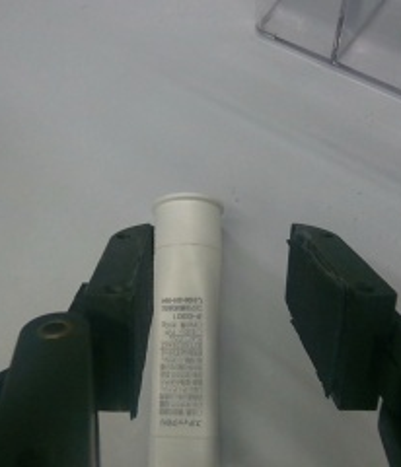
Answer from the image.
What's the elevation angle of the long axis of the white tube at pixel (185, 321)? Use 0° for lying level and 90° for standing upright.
6 degrees
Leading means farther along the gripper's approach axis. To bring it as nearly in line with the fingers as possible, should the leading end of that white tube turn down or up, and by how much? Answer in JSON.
{"turn": "down", "degrees": 57}
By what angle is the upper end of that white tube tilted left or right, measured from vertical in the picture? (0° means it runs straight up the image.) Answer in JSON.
{"direction": "none", "degrees": 0}
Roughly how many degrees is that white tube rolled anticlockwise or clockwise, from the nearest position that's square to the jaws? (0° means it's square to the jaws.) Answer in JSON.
{"direction": "none", "degrees": 0}
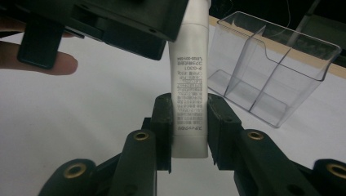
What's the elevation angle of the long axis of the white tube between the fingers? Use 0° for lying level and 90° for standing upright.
44 degrees
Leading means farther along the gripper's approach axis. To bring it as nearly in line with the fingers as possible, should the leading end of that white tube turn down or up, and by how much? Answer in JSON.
{"turn": "down", "degrees": 72}
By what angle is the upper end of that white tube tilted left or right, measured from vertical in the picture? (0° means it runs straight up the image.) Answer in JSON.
{"direction": "right", "degrees": 2}
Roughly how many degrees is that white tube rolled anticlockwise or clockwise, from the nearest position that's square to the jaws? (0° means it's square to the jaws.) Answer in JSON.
{"direction": "clockwise", "degrees": 2}
